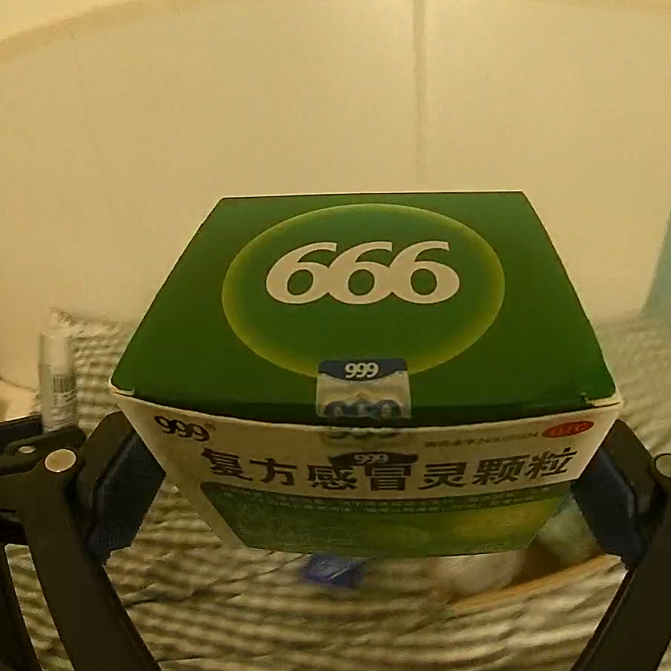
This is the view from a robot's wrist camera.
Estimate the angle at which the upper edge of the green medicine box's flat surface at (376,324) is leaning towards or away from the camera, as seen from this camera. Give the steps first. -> Normal (right, down, forward): [-0.09, -0.68, -0.73]
Result: 44 deg away
